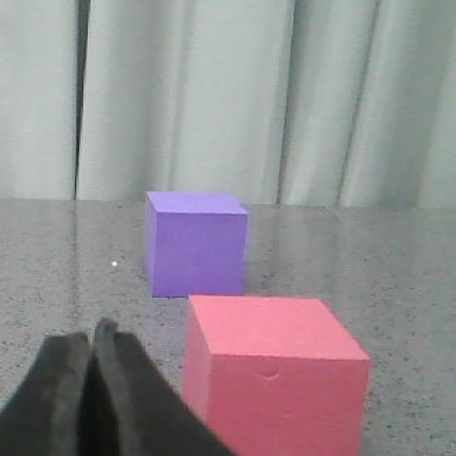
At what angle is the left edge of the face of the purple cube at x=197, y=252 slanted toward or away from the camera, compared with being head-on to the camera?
toward by 11°
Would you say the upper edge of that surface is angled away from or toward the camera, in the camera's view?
toward
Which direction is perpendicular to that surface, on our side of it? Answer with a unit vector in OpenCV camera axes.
(0.22, 0.28, -0.94)
